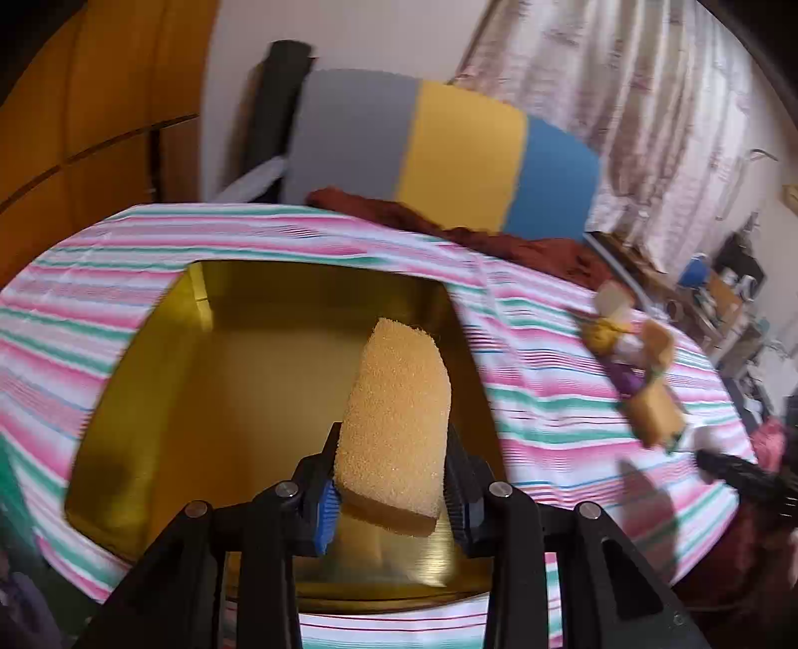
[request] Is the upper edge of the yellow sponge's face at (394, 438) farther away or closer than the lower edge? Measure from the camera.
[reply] Farther away
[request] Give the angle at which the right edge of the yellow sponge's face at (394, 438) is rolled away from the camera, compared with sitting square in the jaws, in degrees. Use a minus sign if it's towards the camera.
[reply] 6
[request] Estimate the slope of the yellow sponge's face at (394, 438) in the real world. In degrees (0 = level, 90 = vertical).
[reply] 7 degrees
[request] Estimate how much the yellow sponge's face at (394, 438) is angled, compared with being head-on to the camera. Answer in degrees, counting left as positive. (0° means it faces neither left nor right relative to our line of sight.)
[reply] -7
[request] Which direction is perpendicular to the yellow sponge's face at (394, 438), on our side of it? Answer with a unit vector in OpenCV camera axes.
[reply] x=0.13, y=-0.69, z=-0.71
